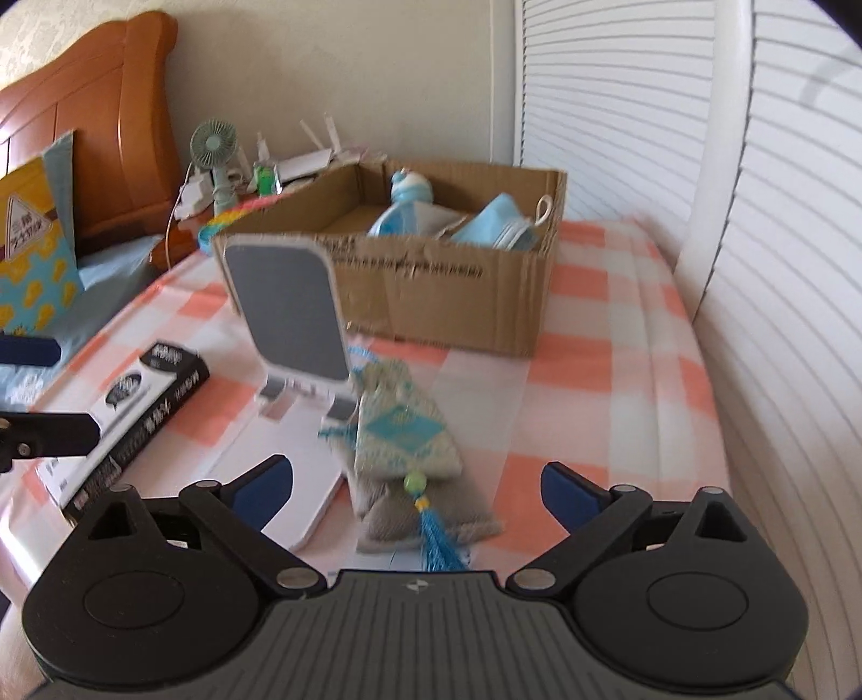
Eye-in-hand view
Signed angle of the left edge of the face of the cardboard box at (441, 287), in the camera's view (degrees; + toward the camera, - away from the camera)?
-19
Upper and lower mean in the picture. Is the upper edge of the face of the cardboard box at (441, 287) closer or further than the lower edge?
closer
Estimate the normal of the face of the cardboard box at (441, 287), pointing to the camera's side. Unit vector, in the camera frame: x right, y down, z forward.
x=-0.31, y=0.62, z=-0.72
